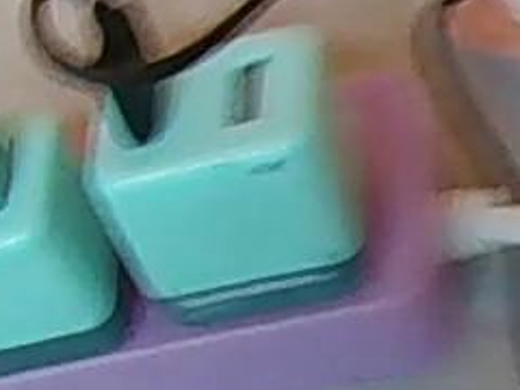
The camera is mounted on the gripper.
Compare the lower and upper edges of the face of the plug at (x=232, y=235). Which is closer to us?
upper

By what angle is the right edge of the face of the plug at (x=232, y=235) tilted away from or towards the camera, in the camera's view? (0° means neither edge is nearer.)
1 degree away

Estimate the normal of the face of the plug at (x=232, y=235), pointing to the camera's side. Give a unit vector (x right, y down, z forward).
[0.01, 0.81, -0.59]

